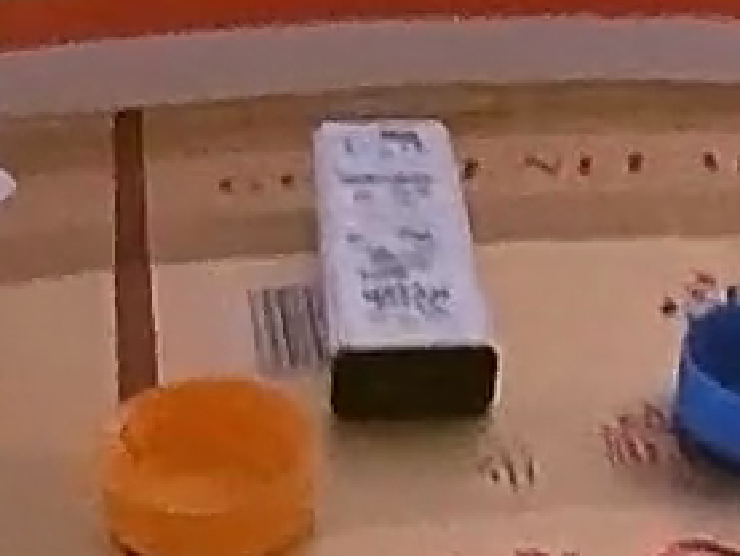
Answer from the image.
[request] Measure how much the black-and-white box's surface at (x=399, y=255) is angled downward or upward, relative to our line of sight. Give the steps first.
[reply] Normal (right, down, forward): x=0.04, y=-0.85, z=-0.52
Result: Up by 59 degrees.
